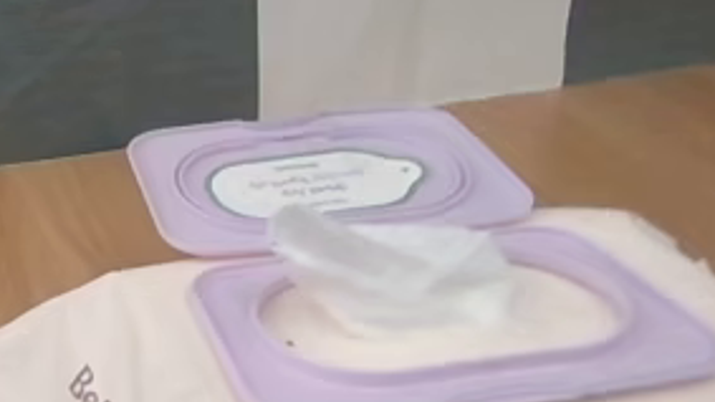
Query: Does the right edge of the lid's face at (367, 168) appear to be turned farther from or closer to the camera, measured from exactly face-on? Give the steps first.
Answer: Normal (right, down, forward): [0.11, -0.80, -0.59]
Result: Farther from the camera.
